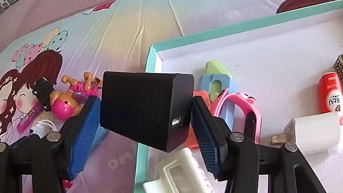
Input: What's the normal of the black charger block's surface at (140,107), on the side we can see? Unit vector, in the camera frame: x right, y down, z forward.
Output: [-0.42, 0.04, -0.90]
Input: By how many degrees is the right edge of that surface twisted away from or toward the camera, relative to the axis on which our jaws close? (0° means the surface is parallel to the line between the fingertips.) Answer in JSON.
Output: {"direction": "toward", "degrees": 34}
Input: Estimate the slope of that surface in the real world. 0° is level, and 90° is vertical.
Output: 29 deg.
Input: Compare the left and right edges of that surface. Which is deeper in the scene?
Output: Left.
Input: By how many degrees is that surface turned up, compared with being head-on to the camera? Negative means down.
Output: -6
